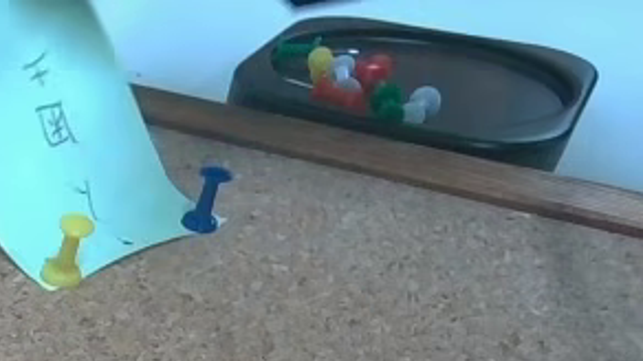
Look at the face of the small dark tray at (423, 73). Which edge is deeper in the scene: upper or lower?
upper

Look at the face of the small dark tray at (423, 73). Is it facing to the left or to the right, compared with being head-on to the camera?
right

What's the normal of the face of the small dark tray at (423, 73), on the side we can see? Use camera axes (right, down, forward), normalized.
x=0.22, y=-0.89, z=-0.41

